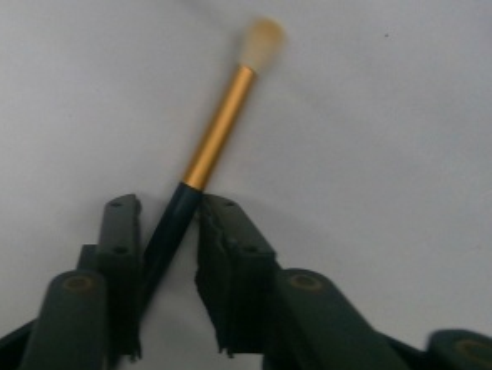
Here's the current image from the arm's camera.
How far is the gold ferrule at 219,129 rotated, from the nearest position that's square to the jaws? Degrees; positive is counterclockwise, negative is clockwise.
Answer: -26
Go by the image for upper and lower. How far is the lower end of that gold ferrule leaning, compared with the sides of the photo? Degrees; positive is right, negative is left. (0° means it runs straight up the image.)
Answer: -27
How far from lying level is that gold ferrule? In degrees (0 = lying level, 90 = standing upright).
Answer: 1 degree.
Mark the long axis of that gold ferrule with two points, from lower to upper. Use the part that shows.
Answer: 190,186 and 249,68
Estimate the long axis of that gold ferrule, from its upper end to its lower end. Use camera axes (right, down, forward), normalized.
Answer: x=-0.45, y=0.89, z=-0.05
